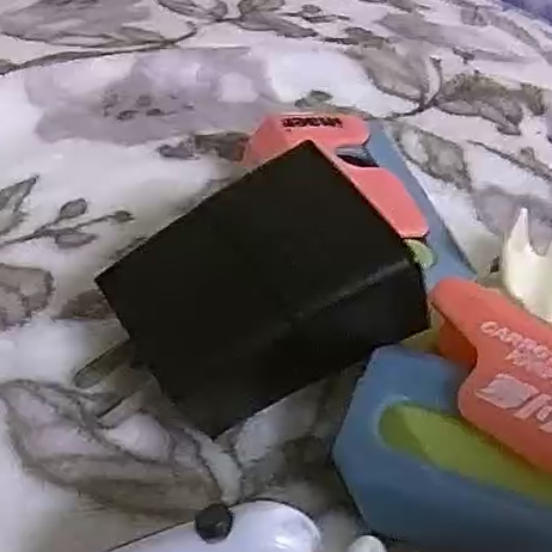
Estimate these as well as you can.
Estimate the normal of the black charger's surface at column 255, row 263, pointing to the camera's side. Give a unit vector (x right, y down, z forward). x=-0.28, y=-0.49, z=-0.83
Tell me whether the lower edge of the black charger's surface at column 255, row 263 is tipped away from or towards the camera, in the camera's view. Towards.
